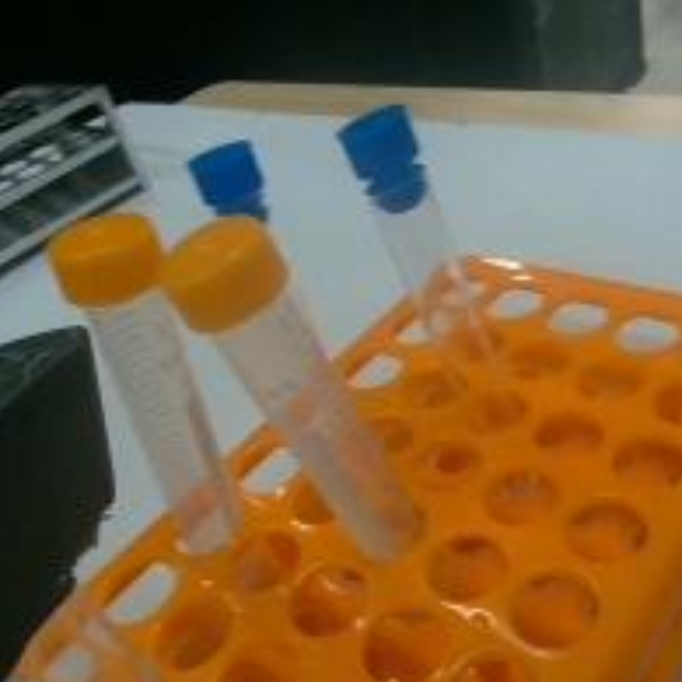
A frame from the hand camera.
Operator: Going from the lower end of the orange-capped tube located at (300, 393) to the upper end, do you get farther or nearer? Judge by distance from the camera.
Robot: nearer
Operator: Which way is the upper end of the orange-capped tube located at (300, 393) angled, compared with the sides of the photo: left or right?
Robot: left
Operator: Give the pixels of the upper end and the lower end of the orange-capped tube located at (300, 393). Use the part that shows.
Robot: (196, 230) and (402, 552)
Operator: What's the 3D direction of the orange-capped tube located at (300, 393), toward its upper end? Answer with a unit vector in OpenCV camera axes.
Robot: (-0.39, -0.72, -0.58)
